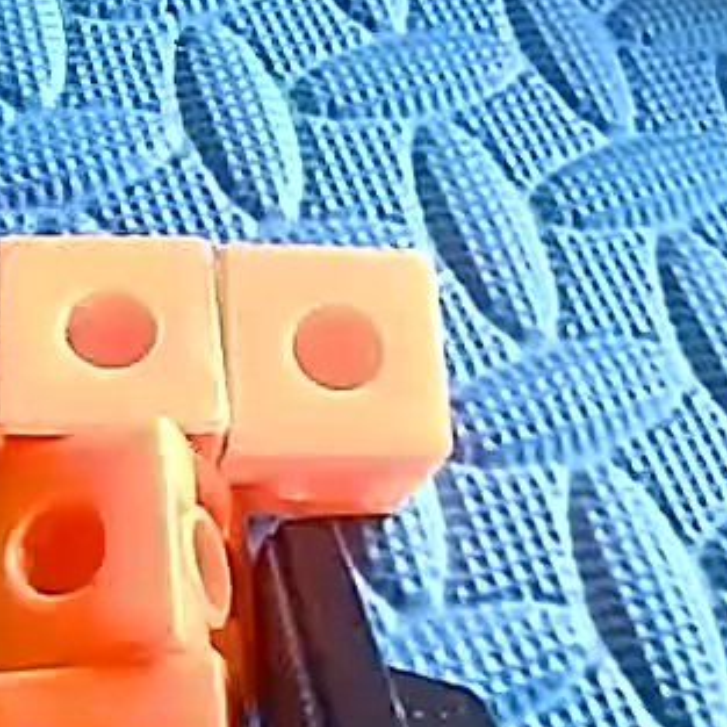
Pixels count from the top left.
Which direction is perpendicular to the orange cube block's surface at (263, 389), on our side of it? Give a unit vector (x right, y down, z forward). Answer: (0.21, -0.32, -0.92)
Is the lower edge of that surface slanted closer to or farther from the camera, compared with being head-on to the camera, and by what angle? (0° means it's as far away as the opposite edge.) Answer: 18° closer.
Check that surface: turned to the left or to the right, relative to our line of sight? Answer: Right.
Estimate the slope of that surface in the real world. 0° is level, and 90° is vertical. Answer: 14°.
